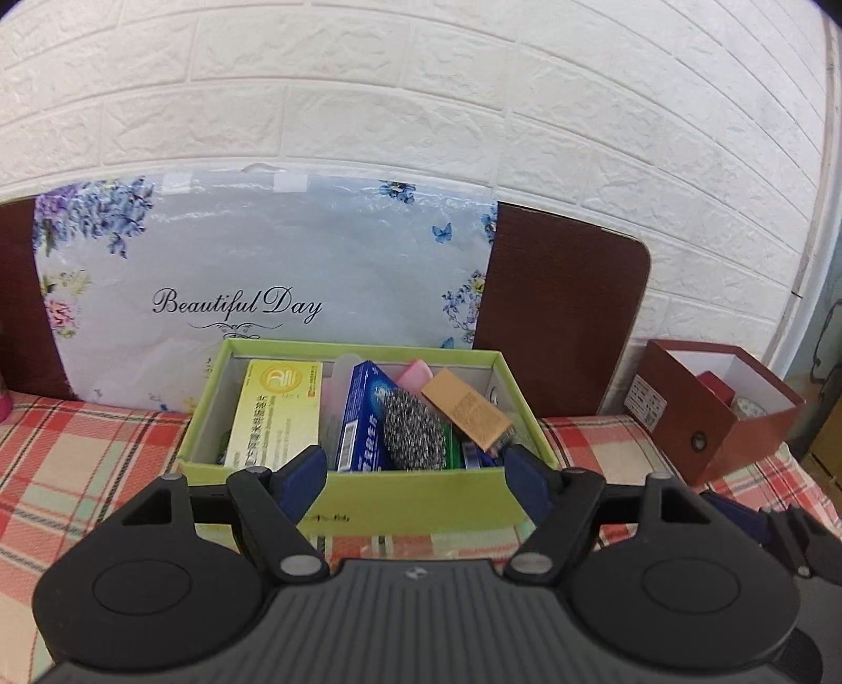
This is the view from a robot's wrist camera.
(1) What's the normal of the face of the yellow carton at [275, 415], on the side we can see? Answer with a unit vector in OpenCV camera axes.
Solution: (0.16, -0.80, -0.58)
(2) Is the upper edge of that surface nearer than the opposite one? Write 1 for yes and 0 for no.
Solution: 0
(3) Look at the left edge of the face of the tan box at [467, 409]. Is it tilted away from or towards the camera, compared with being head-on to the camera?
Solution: away from the camera
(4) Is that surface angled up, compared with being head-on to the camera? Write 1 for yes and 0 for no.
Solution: 1
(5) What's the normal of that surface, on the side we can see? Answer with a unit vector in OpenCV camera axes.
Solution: (-0.34, -0.52, -0.79)
